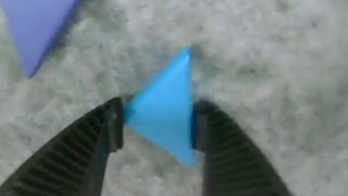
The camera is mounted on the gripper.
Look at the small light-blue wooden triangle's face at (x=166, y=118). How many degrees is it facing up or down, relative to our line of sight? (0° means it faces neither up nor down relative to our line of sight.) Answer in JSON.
{"direction": "down", "degrees": 37}
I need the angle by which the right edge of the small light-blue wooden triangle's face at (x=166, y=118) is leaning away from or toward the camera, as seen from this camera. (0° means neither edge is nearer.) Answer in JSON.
{"direction": "toward", "degrees": 1}
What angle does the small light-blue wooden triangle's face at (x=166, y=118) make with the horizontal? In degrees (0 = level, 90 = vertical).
1 degree
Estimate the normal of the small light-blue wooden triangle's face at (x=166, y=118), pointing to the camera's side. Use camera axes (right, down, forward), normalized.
[0.00, 0.55, -0.83]
